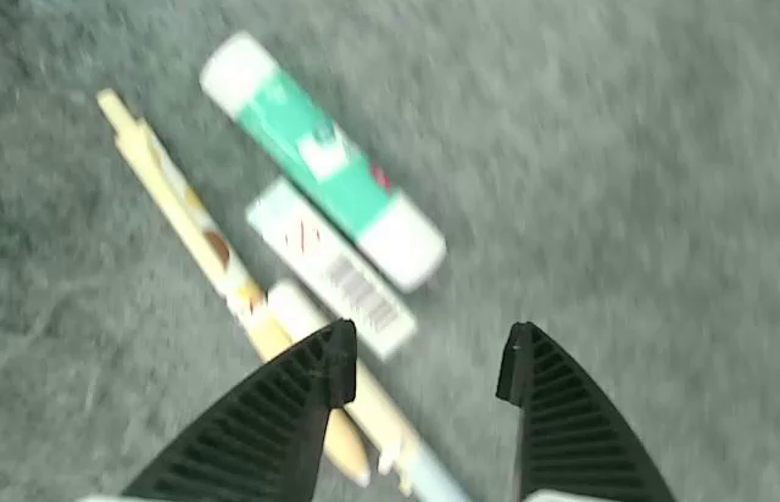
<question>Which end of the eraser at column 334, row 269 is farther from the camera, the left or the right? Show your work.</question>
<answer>Ends: right column 407, row 340; left column 259, row 196
Axis, left to right (right, down, forward): [0.65, 0.69, 0.32]
Result: The right end</answer>
